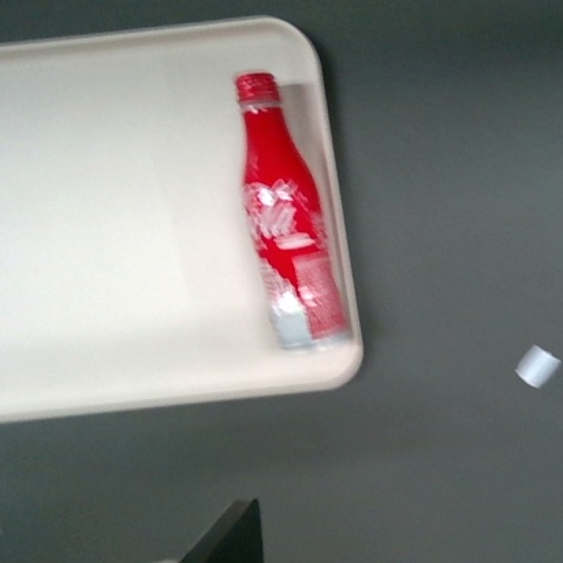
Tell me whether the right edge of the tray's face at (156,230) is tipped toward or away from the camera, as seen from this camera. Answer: toward
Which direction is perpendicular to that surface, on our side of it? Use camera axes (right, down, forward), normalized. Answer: [-0.27, 0.13, -0.95]
